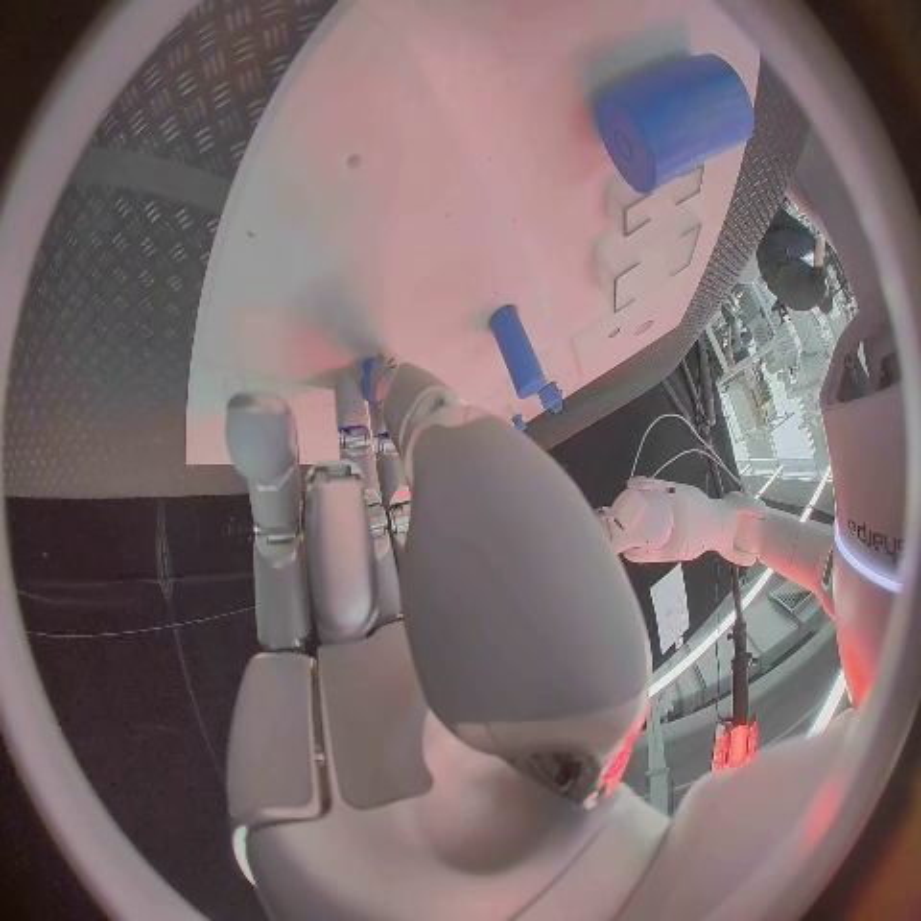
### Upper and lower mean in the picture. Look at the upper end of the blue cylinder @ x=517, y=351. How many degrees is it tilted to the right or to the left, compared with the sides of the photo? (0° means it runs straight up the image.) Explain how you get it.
Ends: upper x=499, y=309; lower x=535, y=393
Result: left by 23 deg

